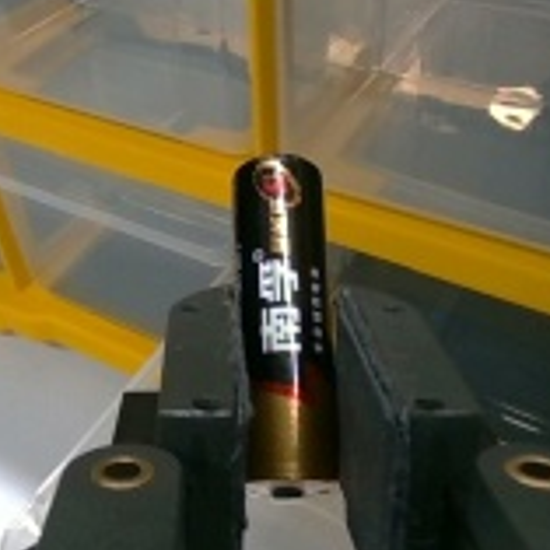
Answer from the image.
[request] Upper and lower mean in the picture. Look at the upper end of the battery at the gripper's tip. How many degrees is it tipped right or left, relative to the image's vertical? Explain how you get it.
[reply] Ends: upper (276, 157); lower (298, 480)
Result: Left by 4°
